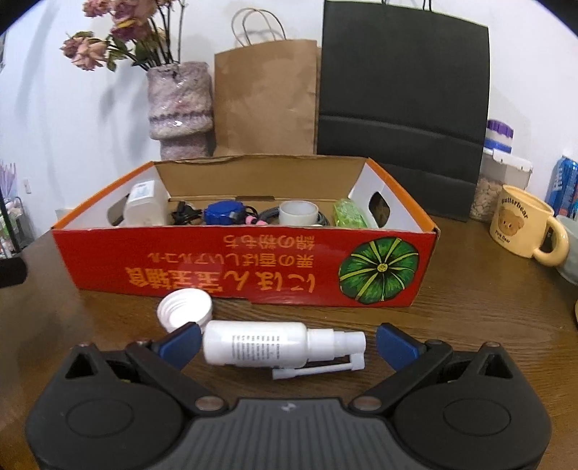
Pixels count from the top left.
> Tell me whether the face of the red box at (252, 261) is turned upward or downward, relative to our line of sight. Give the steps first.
Normal (right, down, forward): x=-0.04, y=0.51, z=-0.86
Result: Down.
